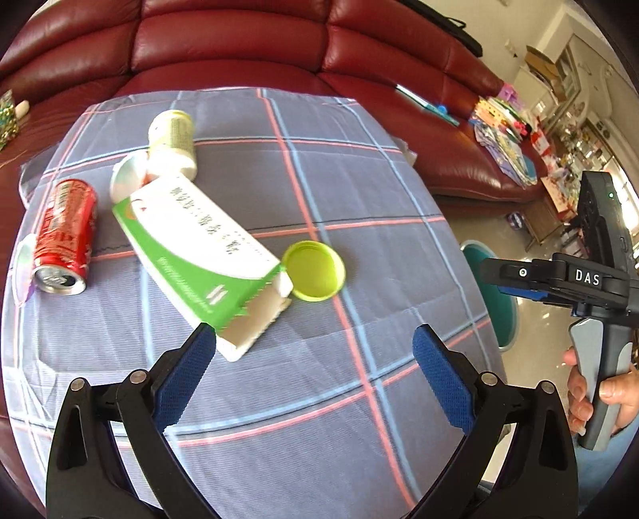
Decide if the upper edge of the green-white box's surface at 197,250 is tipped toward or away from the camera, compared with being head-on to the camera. away
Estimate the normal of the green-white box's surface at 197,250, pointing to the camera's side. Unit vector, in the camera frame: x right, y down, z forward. (0.30, -0.46, -0.83)
